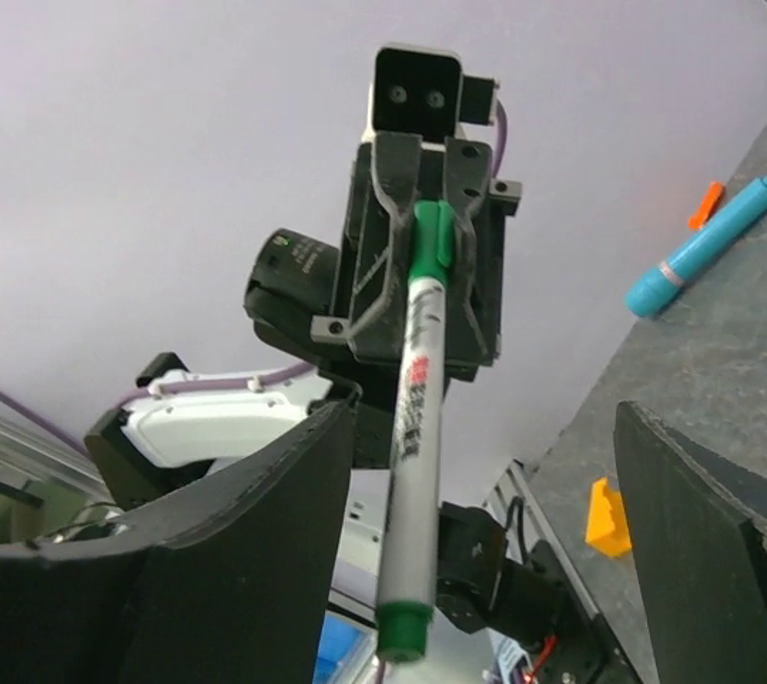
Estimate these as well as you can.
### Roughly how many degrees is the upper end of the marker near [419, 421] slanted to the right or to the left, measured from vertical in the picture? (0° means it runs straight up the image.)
4° right

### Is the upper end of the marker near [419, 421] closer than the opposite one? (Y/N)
N

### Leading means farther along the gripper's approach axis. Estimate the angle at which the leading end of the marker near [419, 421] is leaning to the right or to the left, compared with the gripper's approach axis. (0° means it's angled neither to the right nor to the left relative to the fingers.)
2° left

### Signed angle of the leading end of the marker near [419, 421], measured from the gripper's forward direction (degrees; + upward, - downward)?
-8

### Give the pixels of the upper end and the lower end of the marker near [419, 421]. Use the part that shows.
[435, 201] and [403, 663]

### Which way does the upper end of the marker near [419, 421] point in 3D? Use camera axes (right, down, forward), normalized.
(0.10, -0.68, 0.73)

